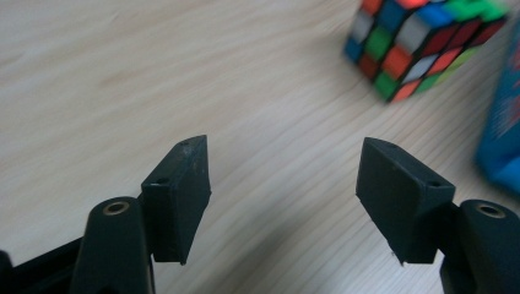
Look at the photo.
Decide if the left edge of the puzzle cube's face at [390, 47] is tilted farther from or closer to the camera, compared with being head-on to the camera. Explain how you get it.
Normal (right, down, forward): (-0.90, 0.35, -0.26)
Result: Farther
